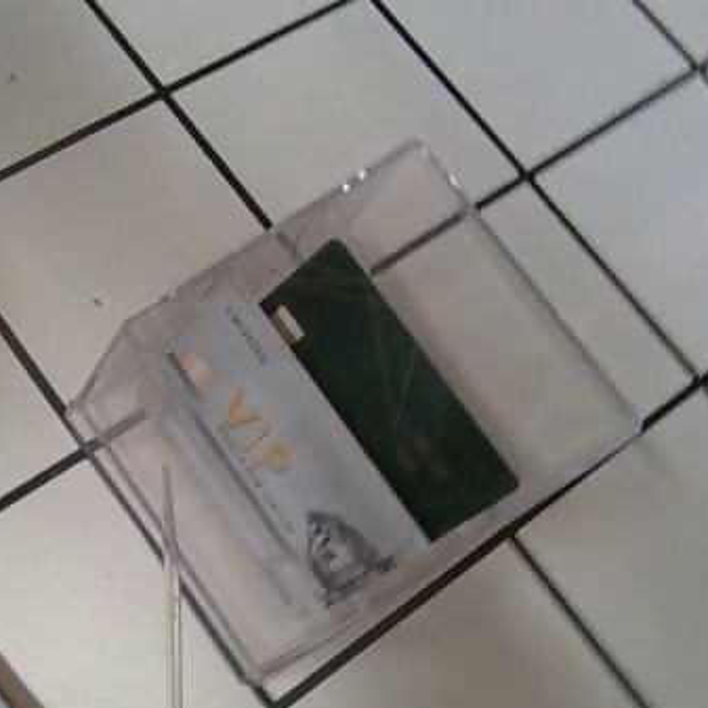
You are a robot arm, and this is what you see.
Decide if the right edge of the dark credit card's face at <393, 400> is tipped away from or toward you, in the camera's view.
toward

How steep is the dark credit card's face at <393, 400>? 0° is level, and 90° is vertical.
47°

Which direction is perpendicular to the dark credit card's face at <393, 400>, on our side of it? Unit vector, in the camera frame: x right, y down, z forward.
x=-0.33, y=0.03, z=-0.94

